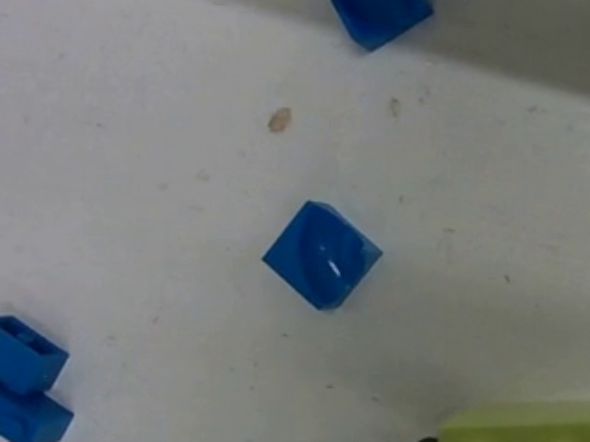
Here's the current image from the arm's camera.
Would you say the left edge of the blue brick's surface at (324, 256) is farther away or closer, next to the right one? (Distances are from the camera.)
farther away
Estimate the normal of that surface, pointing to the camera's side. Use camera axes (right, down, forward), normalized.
x=-0.18, y=-0.01, z=-0.98
